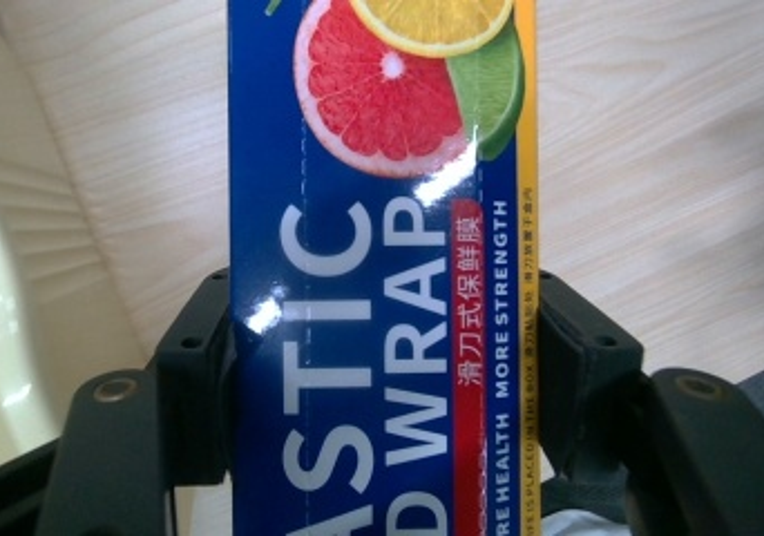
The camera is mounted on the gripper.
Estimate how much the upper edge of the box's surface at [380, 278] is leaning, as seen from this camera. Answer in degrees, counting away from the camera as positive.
-1

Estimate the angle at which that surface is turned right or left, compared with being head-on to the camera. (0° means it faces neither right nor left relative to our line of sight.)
Right by 8°

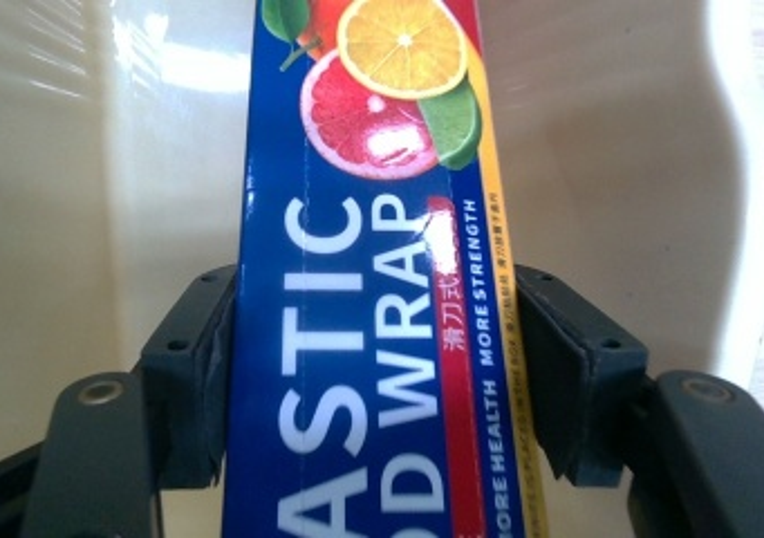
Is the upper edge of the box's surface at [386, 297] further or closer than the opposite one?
Further

